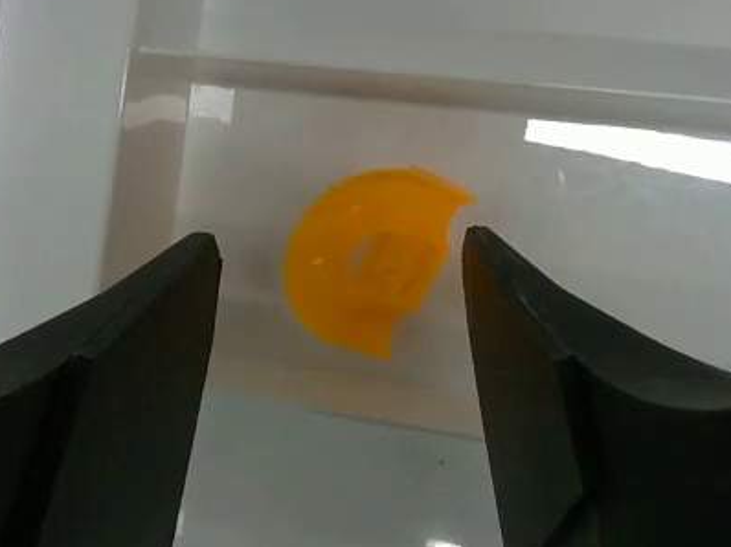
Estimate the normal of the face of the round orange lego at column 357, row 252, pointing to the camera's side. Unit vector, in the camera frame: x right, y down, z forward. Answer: x=-0.15, y=-0.01, z=-0.99
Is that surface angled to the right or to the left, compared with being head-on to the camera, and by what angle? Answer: To the left by 9 deg.
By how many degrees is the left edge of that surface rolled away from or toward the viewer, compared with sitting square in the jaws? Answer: Away from the viewer by 8 deg.
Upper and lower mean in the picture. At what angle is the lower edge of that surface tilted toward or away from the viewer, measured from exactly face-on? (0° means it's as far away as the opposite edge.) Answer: Toward the viewer by 2 deg.
